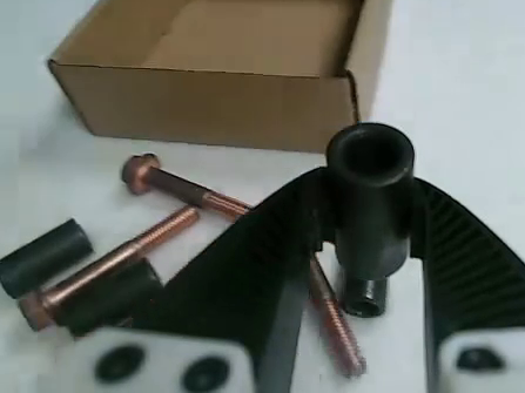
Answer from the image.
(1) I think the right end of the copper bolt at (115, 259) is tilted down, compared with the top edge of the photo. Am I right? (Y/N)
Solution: N
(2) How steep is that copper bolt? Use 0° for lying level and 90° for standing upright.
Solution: 10°.
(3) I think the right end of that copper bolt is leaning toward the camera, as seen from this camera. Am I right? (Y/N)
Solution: N
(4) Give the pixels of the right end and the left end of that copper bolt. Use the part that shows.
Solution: (197, 210) and (23, 315)
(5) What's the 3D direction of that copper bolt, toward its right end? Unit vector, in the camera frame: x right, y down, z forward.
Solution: (0.77, -0.50, 0.40)
